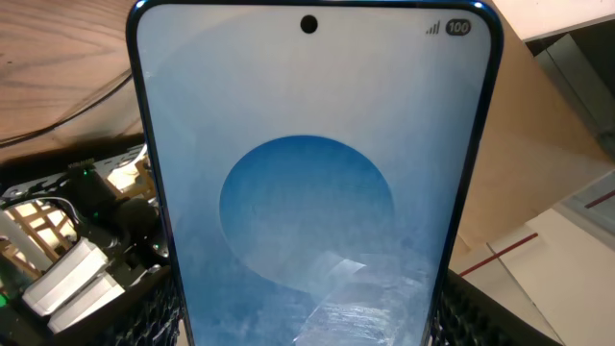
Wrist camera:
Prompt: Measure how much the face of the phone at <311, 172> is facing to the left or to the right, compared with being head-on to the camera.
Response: left by 2 degrees

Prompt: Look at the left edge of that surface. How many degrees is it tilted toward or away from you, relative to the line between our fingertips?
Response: away by 2 degrees

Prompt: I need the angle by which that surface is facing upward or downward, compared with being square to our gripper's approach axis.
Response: up by 4 degrees

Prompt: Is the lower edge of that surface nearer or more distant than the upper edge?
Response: more distant

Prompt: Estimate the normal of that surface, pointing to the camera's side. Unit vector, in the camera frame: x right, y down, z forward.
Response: x=-0.05, y=0.38, z=-0.92

